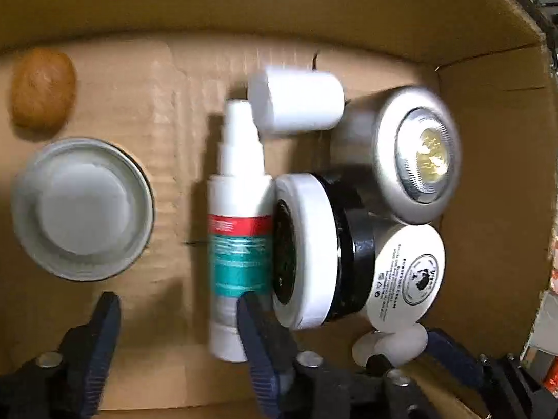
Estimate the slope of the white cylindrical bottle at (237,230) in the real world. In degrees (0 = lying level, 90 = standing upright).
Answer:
1 degree.
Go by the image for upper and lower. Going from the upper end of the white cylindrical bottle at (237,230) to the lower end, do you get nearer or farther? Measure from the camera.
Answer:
Farther.
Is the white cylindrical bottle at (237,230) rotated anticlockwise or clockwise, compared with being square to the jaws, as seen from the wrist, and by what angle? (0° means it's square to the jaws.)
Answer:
2 degrees clockwise.
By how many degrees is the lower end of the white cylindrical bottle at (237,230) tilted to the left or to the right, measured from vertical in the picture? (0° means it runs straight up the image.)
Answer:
5 degrees left.
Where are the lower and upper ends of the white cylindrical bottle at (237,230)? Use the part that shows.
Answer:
(222,360) and (244,100)
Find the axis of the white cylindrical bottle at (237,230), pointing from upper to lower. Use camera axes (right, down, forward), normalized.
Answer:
x=-0.09, y=0.99, z=0.12
